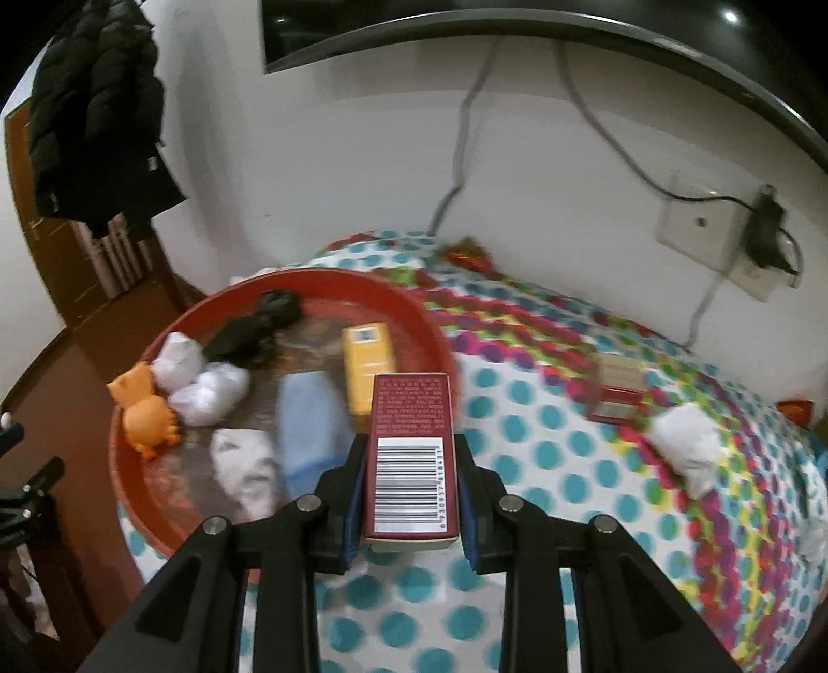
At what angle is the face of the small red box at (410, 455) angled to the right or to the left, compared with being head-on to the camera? 0°
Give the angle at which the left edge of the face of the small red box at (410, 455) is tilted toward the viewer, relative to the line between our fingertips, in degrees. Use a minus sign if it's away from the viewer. -1
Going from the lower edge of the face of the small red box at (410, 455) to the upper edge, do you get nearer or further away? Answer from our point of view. Further away
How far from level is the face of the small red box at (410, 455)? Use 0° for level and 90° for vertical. 5°
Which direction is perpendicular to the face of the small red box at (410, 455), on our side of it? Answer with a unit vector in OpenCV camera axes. x=0.00, y=-0.68, z=-0.74
